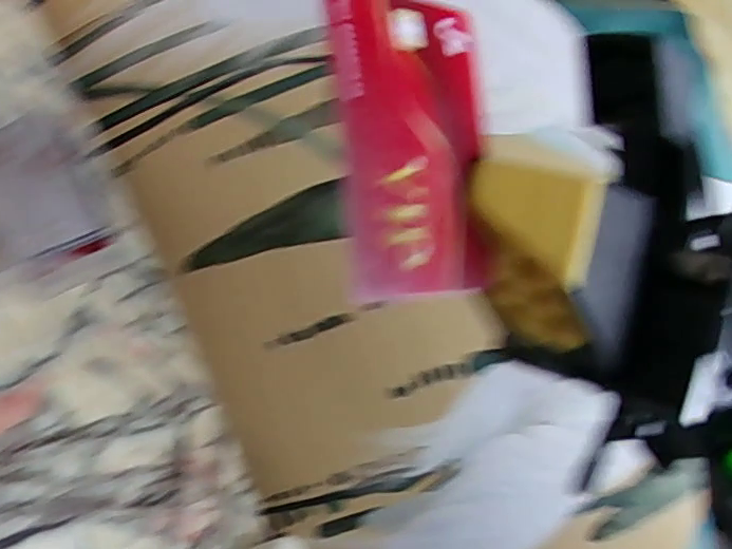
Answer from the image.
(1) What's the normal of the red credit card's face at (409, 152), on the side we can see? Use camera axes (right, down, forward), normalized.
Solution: [0.60, 0.08, -0.79]
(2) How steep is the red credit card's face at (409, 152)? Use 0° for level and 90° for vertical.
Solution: 53 deg.
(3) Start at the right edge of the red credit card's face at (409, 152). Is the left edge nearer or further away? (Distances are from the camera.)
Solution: Nearer.
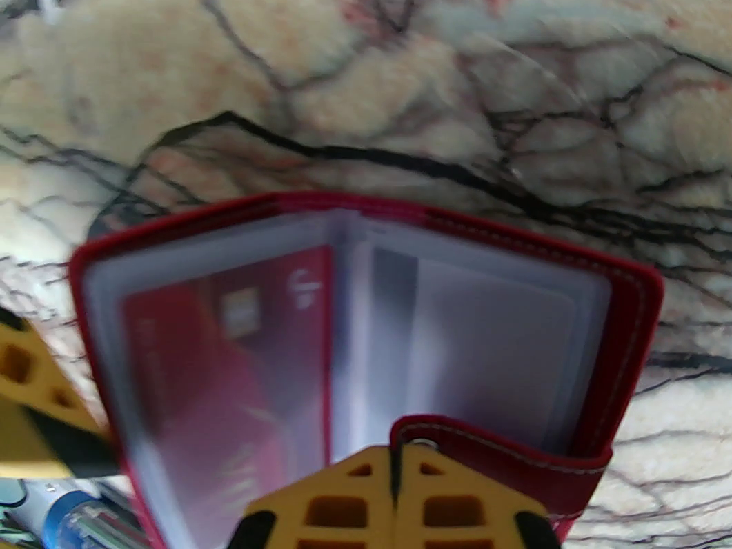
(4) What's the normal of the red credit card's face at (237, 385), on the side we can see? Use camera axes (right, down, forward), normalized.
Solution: [0.72, 0.25, -0.64]
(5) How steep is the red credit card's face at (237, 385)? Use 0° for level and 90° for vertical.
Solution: 64 deg.
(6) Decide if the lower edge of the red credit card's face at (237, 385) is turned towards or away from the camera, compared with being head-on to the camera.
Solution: Away.
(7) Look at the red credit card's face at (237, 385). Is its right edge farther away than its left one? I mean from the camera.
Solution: Yes.
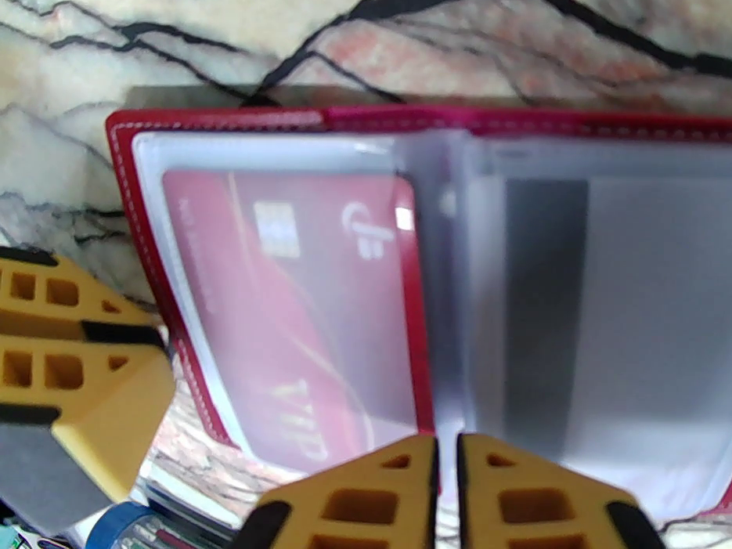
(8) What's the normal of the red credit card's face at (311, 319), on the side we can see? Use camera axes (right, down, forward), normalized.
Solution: [-0.36, 0.50, -0.79]
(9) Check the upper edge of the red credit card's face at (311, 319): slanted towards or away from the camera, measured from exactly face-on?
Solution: Towards.
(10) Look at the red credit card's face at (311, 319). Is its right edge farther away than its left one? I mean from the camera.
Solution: No.
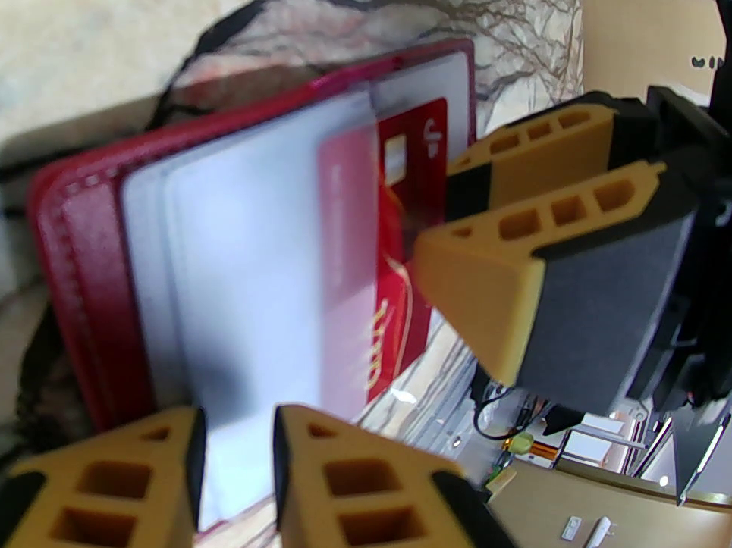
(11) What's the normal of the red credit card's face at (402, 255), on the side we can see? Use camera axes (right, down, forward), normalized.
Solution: [0.81, 0.29, -0.50]
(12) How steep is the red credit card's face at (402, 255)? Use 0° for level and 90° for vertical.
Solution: 3 deg.
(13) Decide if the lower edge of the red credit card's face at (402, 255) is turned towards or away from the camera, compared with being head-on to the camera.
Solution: Away.
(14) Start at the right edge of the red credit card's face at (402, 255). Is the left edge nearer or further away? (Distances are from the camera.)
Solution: Nearer.
